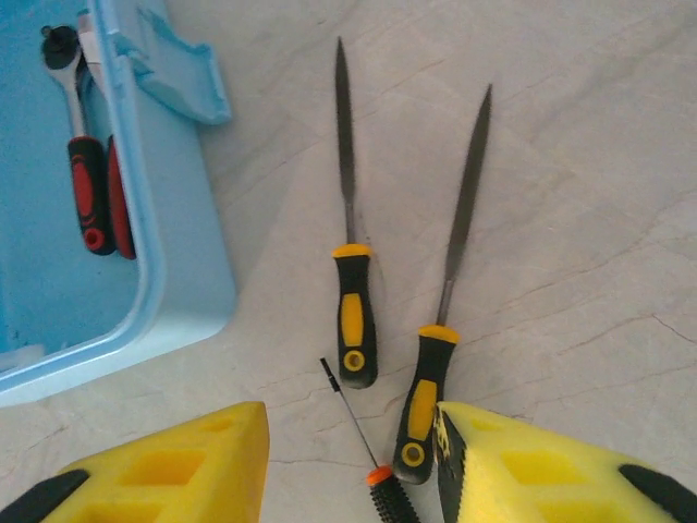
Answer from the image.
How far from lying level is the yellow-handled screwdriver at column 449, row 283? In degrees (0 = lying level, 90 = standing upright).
7°

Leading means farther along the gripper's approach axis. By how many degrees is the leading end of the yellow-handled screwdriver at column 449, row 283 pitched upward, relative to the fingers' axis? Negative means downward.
49

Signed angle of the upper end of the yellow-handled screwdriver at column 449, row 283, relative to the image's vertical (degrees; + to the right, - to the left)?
12

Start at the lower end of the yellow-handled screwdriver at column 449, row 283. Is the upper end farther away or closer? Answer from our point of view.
Farther away

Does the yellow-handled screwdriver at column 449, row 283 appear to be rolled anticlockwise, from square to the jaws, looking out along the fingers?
No

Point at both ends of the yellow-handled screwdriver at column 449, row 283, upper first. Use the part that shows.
column 491, row 85 and column 405, row 480

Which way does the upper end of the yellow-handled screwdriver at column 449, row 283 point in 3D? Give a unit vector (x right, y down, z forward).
(0.26, -0.93, 0.26)

